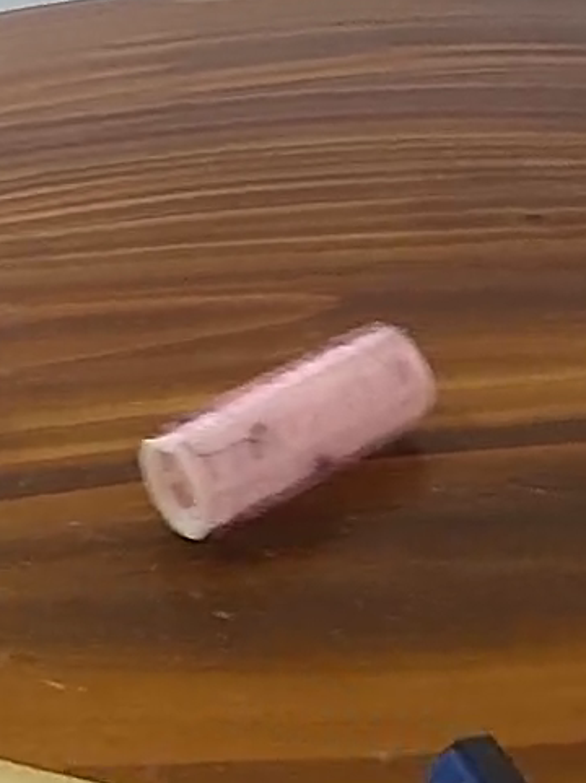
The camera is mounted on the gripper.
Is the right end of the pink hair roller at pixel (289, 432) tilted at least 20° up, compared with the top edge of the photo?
yes
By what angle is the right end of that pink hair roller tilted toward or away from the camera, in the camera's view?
away by 28°
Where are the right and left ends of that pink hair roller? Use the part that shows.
(424, 359) and (154, 504)
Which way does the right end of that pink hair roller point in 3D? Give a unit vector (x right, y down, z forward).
(0.78, -0.40, 0.48)
